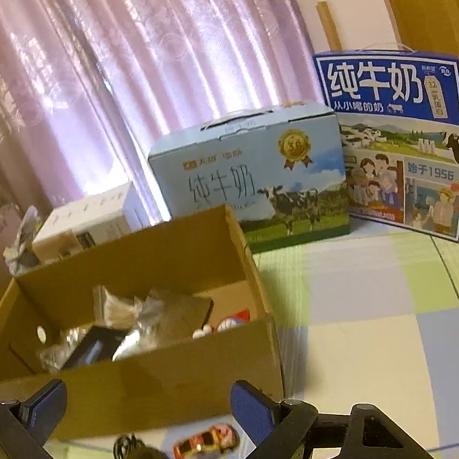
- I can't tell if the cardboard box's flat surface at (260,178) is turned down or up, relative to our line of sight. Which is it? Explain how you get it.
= Normal (right, down, forward): (0.06, 0.51, -0.86)
Result: Down
